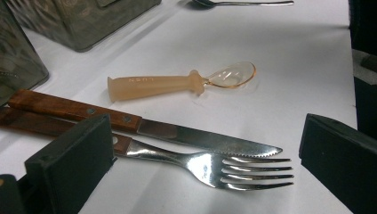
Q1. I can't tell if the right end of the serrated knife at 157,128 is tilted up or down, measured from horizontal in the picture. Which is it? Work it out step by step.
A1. Ends: right 281,156; left 10,94
Result: Down

